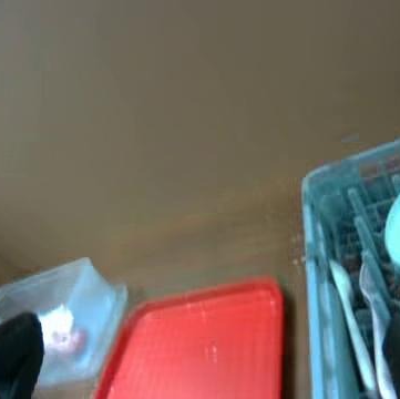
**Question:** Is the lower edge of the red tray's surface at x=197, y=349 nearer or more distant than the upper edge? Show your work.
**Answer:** Normal (right, down, forward): x=-0.53, y=-0.71, z=-0.47
Result: nearer

